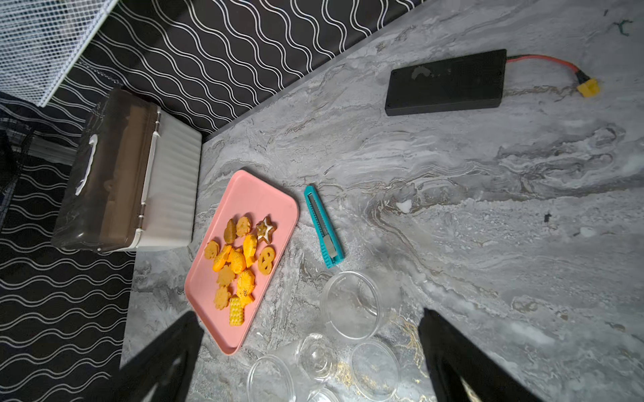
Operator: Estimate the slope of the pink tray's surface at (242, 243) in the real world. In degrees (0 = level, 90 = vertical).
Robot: 0°
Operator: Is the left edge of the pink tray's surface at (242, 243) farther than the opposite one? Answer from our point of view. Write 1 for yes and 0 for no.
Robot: 1
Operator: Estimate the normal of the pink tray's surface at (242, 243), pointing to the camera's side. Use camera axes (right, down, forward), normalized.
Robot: [-0.47, -0.23, -0.85]
